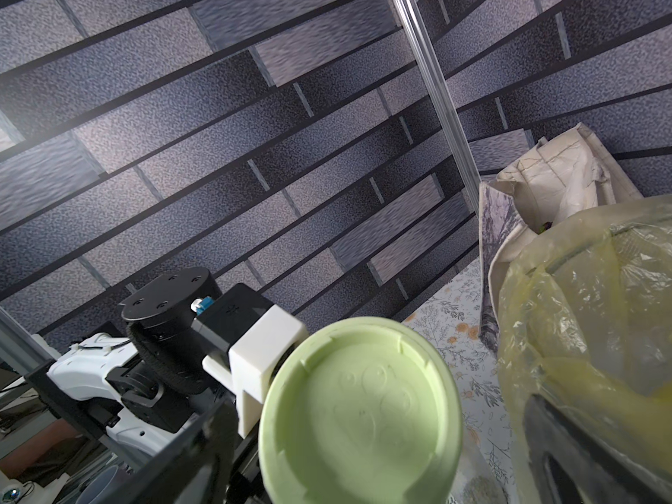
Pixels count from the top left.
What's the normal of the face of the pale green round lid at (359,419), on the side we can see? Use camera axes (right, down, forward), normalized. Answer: (-0.19, -0.53, -0.83)
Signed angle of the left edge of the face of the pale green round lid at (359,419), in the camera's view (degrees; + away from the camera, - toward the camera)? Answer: 7
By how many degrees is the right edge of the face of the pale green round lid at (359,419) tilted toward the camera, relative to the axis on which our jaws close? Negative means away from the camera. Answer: 4
